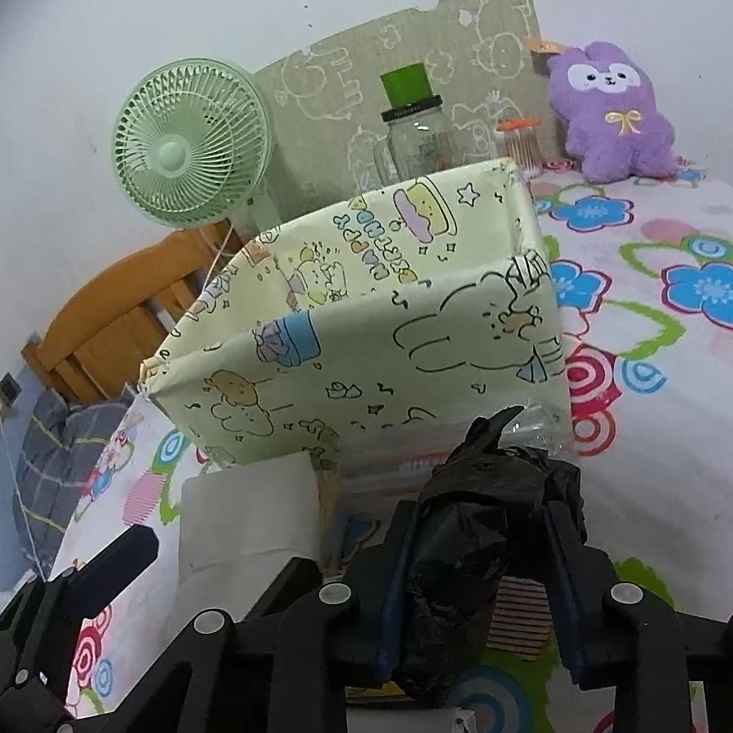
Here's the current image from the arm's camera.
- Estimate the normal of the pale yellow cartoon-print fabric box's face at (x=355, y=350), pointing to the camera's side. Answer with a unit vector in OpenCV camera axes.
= [-0.19, 0.66, -0.73]
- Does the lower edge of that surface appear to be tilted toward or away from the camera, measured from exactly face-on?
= Away.
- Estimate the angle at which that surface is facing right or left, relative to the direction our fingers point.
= 0 degrees.
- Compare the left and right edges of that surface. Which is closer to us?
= Right.
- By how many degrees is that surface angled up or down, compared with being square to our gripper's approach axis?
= 32 degrees down.
